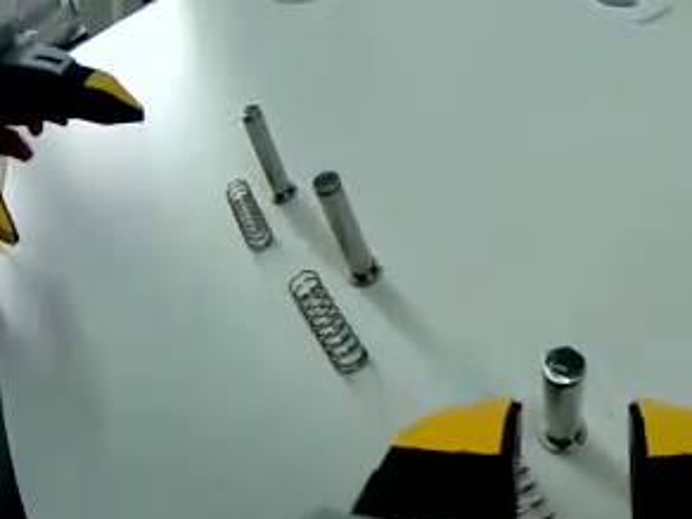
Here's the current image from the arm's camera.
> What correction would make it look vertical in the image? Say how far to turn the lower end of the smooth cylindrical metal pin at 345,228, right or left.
Turn it 24° left
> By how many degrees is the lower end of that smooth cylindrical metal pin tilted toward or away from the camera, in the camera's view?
44° away
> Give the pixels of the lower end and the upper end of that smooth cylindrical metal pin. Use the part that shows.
371,283 and 322,173
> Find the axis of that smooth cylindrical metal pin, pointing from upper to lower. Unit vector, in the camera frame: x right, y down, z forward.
(0.31, 0.62, 0.72)
